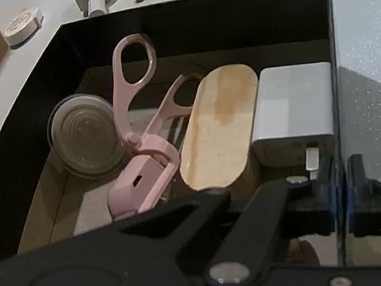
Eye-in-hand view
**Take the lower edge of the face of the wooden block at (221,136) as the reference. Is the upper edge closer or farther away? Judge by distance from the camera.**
Farther away.

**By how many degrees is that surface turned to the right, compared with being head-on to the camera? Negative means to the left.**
-23

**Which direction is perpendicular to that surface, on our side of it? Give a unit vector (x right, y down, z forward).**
(-0.39, -0.53, -0.75)

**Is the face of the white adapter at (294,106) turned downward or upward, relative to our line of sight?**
Up.

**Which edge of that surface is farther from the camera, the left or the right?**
Left.

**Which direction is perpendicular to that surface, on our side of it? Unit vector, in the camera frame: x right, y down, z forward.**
(-0.41, -0.52, -0.75)

